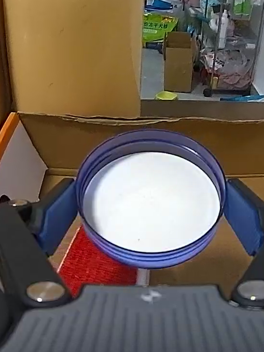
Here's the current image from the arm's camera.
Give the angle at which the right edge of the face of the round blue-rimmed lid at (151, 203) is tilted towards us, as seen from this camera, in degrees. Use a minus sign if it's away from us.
2
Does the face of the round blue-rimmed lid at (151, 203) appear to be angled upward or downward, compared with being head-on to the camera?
up
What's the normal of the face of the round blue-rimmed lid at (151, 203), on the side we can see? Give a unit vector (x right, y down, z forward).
x=-0.07, y=-0.57, z=-0.82
